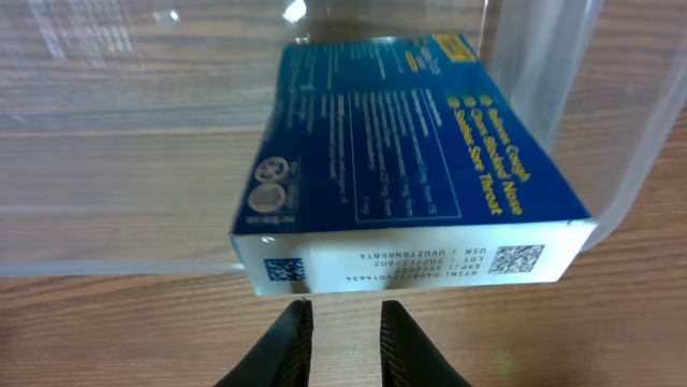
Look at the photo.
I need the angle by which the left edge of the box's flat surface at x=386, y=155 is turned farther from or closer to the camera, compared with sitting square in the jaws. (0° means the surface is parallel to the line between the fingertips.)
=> farther by 4°
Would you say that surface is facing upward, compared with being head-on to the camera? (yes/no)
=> yes
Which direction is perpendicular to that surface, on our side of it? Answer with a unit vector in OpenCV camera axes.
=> x=-0.06, y=-0.70, z=-0.71
